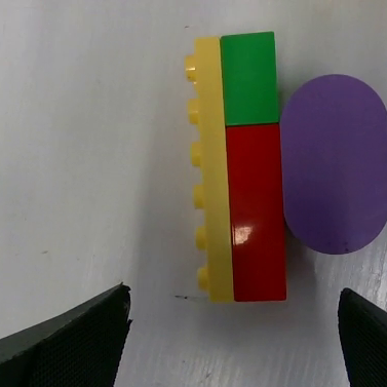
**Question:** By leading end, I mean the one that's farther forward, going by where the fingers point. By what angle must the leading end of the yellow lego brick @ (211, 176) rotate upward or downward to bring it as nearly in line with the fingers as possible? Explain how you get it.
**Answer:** Ends: upper (203, 37); lower (219, 302)
Axis, lower to upper (right, down, forward): x=-0.06, y=-1.00, z=0.05
Fingers: x=0.11, y=-0.68, z=0.73
Result: turn it down by 45 deg

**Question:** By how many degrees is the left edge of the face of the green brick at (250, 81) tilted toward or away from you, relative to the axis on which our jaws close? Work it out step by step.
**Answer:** Normal (right, down, forward): x=-0.20, y=-0.04, z=-0.98
Line between the fingertips: x=0.99, y=0.00, z=-0.14
Result: away by 4 deg

